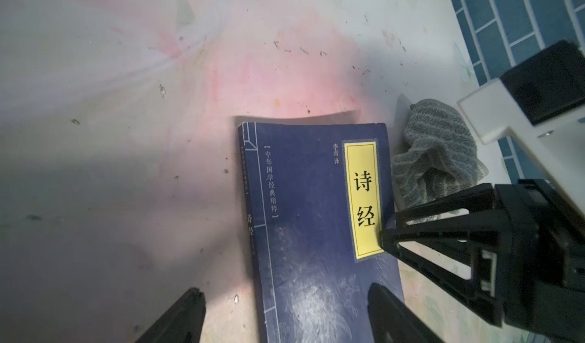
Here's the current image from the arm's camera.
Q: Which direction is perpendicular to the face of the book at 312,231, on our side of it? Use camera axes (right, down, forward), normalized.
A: x=0.45, y=-0.13, z=-0.88
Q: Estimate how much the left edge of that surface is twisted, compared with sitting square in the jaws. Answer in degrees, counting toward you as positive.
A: 25
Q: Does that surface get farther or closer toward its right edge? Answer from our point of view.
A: farther
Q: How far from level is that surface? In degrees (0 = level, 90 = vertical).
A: 5°
